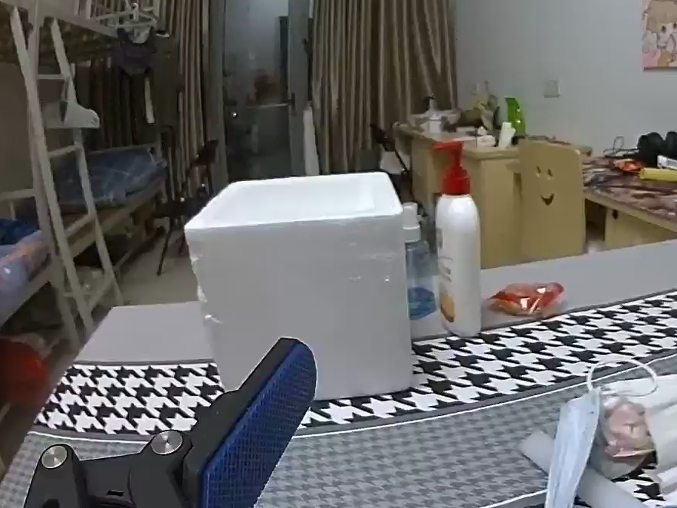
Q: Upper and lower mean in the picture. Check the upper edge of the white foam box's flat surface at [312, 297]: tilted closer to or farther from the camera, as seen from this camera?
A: closer
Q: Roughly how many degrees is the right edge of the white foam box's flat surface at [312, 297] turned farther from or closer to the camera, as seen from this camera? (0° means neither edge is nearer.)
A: 4 degrees closer
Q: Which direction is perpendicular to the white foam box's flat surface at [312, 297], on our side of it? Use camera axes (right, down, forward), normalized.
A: x=-0.01, y=0.33, z=-0.94
